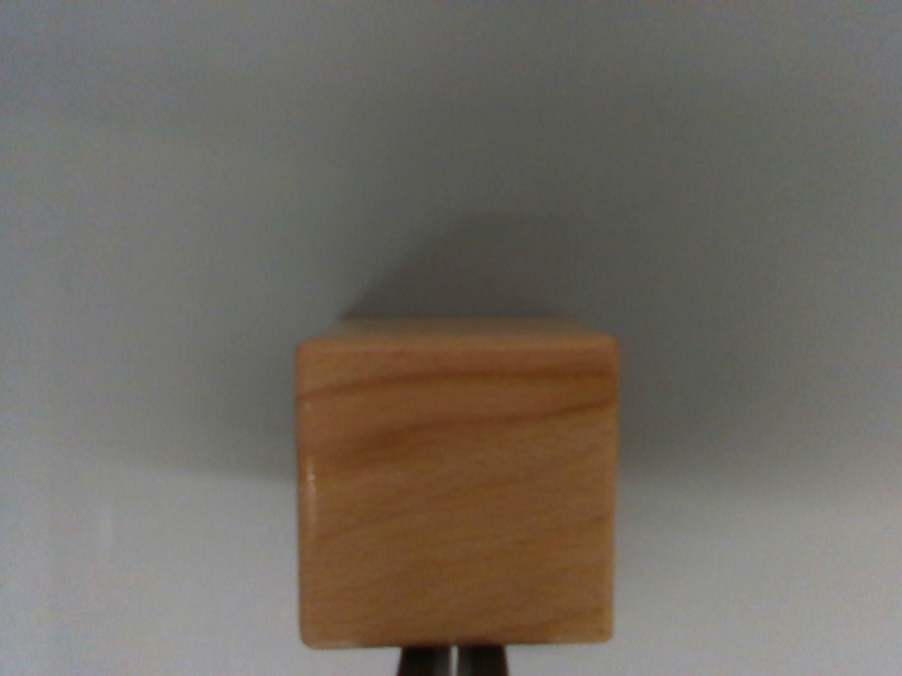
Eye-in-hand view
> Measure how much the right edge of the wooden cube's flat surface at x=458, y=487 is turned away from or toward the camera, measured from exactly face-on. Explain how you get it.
Normal (right, down, forward): [0.00, 0.09, -1.00]
Result: Away from the camera by 1 deg.
